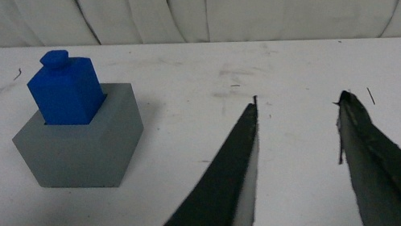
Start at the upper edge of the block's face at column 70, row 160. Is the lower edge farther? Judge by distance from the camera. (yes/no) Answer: yes
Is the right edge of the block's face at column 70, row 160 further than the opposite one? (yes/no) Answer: no
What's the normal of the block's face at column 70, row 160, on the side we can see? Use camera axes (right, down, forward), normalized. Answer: x=-0.14, y=0.67, z=-0.73
